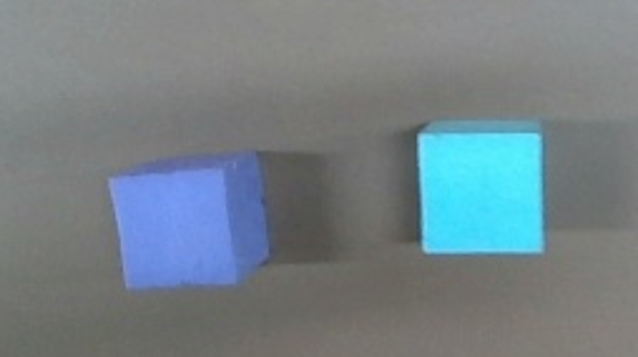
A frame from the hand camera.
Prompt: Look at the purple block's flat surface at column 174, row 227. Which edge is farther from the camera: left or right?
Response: left

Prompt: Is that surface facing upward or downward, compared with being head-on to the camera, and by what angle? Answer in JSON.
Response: {"direction": "down", "degrees": 15}

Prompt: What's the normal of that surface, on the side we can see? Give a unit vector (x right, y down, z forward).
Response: (-0.17, 0.20, -0.96)

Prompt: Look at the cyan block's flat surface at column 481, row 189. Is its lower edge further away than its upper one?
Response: yes

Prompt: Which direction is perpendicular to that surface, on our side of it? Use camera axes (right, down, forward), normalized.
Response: (-0.21, 0.14, -0.97)

